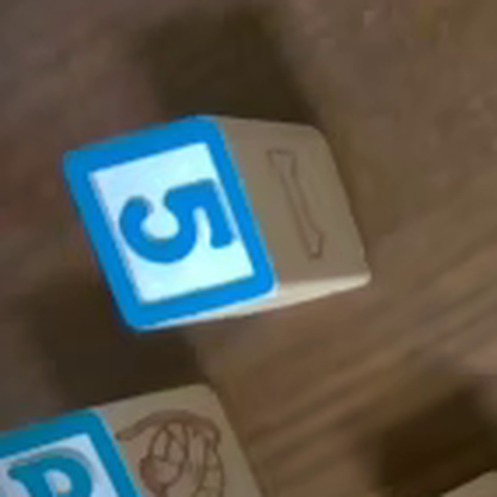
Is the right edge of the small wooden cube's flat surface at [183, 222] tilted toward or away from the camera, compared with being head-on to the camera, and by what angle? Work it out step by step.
Normal (right, down, forward): (-0.57, 0.05, -0.82)
Result: Toward the camera by 37°
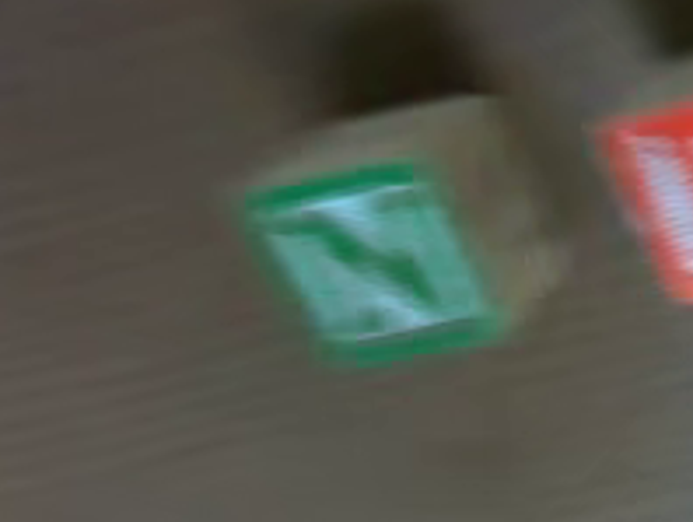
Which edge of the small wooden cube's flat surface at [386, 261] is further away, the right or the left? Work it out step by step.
Normal (right, down, forward): (-0.42, 0.44, -0.80)
Result: The left edge
